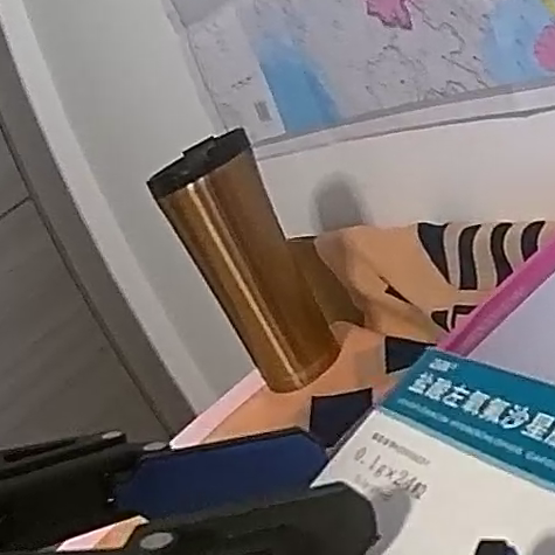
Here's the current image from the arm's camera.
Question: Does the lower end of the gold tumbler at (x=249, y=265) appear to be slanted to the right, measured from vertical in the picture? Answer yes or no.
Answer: yes

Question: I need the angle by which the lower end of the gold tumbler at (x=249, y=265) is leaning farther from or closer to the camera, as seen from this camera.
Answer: farther by 17 degrees

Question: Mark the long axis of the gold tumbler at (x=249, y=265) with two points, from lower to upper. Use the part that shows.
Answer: (x=308, y=384) and (x=196, y=145)

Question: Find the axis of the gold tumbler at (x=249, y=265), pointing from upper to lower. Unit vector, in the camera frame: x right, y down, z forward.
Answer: [0.42, 0.85, 0.31]

